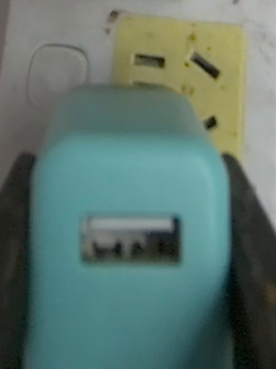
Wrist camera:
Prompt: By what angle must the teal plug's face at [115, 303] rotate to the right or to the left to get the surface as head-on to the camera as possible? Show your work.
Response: Normal (right, down, forward): [0.05, 0.42, -0.91]
Result: turn it left by 1°

